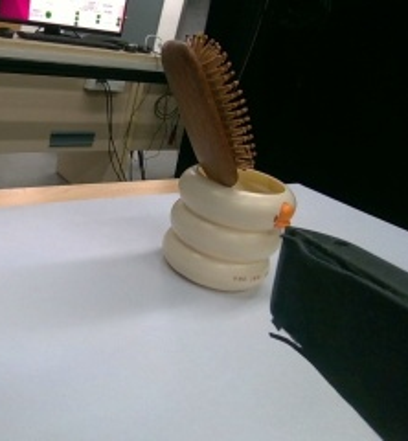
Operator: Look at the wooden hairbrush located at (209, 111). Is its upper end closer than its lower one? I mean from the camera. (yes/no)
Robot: Yes
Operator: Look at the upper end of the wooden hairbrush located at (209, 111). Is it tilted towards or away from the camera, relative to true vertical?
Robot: Towards
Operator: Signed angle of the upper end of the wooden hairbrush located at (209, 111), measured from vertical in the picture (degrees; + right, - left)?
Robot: -19
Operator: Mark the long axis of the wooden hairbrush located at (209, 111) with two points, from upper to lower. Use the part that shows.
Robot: (182, 34) and (234, 185)
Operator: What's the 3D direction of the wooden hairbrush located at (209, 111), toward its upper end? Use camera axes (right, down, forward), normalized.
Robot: [-0.30, -0.83, -0.47]
